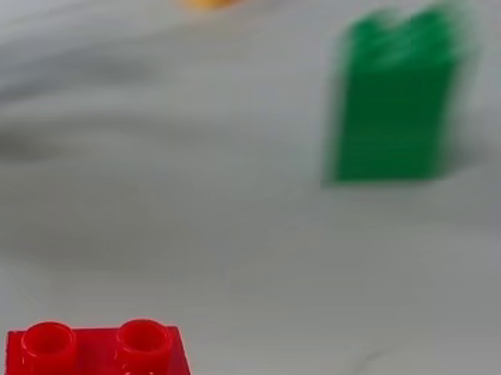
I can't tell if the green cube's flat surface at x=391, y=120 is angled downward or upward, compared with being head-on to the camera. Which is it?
down

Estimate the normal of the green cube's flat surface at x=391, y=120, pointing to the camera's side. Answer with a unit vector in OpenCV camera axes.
(-0.08, 0.49, -0.87)

